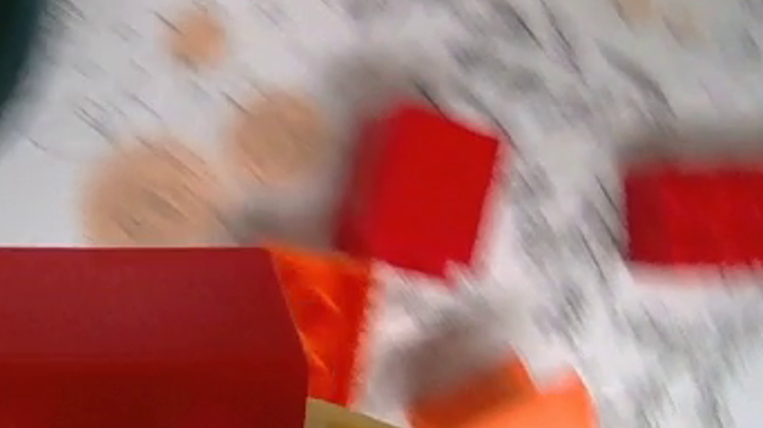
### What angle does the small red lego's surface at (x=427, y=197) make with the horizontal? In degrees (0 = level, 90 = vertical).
2°

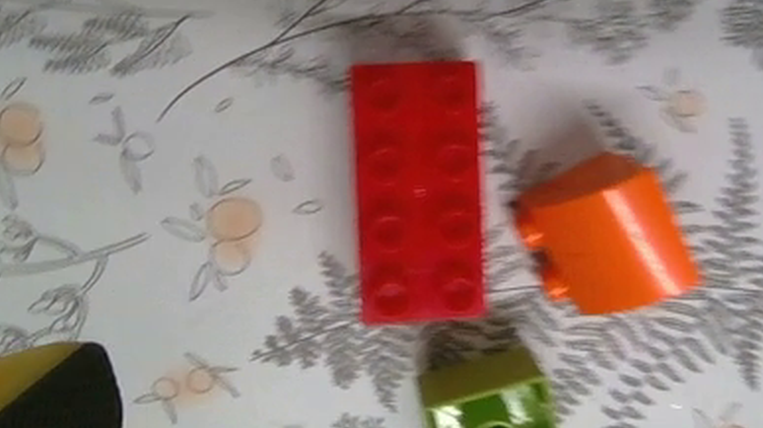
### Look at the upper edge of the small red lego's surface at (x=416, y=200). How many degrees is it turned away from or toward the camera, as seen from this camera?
10° toward the camera

